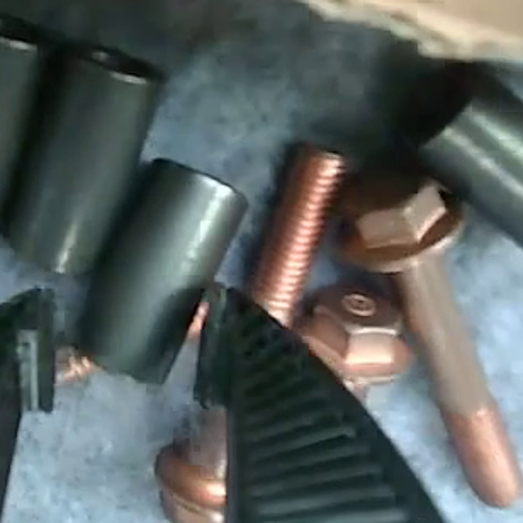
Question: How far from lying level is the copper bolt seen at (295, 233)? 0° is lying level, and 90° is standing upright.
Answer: 6 degrees

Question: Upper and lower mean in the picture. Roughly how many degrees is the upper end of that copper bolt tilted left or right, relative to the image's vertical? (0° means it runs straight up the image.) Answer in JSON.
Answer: {"direction": "right", "degrees": 19}

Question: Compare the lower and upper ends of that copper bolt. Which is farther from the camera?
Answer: lower

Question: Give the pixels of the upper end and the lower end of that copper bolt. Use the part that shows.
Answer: (324, 149) and (265, 318)

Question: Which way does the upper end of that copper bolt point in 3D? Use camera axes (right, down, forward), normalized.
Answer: [0.32, -0.91, -0.26]

